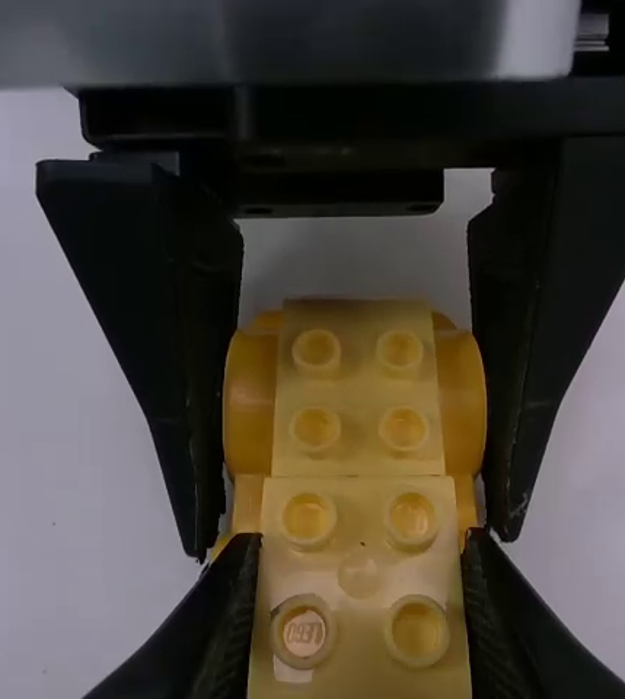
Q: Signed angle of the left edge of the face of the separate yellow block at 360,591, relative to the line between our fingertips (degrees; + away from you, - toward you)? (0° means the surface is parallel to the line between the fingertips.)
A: -3
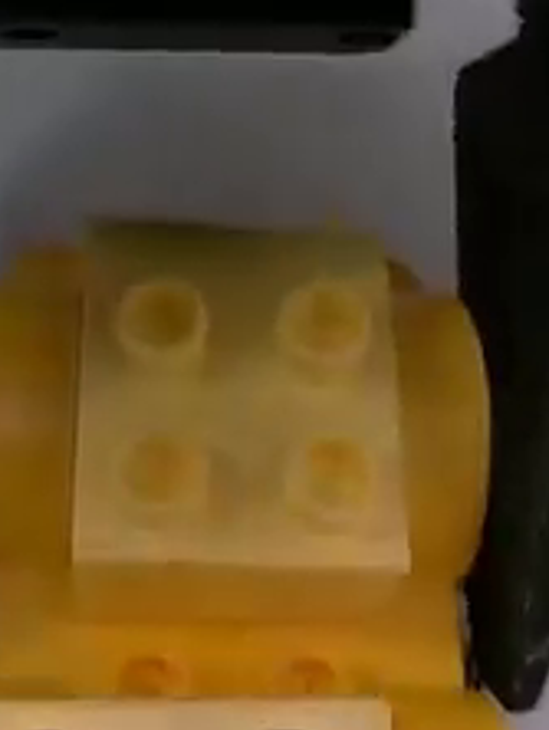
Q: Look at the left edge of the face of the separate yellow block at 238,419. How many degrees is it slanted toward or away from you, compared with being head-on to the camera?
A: 4° toward me.
